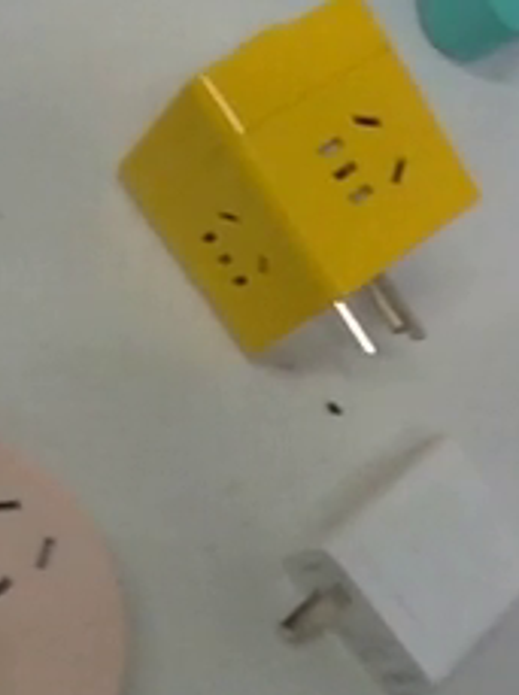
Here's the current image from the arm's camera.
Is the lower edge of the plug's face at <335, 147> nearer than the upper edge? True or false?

true

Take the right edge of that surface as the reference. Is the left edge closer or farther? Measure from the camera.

closer

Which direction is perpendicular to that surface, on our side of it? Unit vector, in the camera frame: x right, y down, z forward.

[0.40, -0.25, -0.88]

